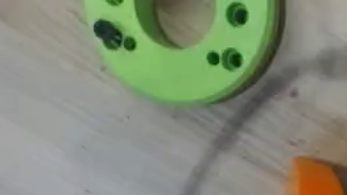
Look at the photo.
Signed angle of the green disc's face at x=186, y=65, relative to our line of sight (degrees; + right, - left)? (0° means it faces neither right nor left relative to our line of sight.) -21
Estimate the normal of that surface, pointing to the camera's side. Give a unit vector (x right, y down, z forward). [-0.38, 0.04, -0.92]
